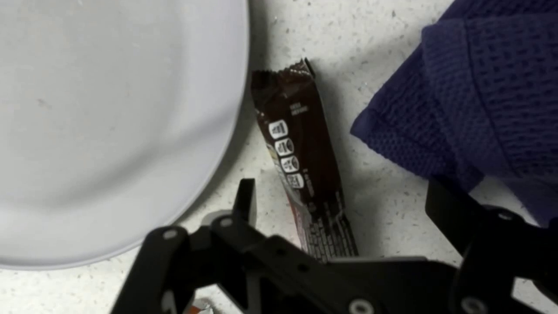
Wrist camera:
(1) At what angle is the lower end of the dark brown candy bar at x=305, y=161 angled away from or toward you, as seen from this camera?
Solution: 18° away from me.
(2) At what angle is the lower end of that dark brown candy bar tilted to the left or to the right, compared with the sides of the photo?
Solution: 14° to the right.
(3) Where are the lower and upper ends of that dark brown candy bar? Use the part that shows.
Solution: x=330, y=261 and x=279, y=64
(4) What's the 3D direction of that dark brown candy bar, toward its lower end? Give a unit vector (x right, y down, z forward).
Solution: (0.26, 0.93, 0.24)
